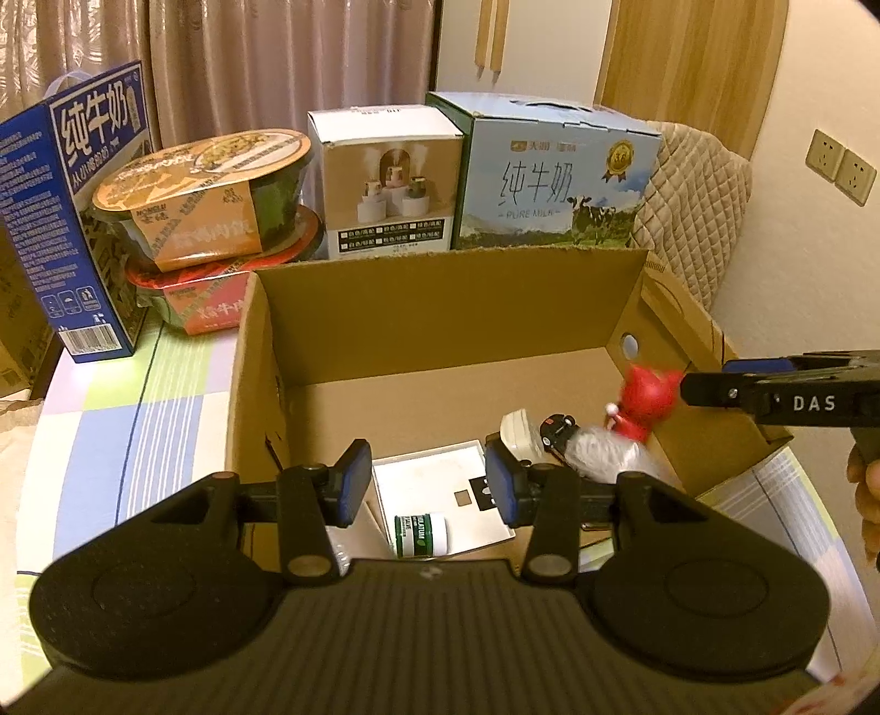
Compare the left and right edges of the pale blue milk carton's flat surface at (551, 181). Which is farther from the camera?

Right

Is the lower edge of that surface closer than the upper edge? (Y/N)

N

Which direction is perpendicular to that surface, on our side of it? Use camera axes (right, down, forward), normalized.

(0.37, 0.70, -0.61)

